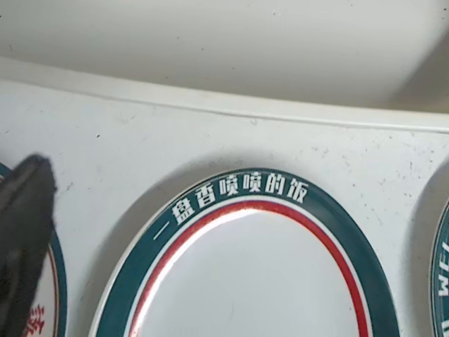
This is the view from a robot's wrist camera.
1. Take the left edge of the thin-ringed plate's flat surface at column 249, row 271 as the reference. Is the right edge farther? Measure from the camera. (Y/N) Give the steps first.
Normal (right, down, forward): (0.11, 0.01, -0.99)
Result: Y
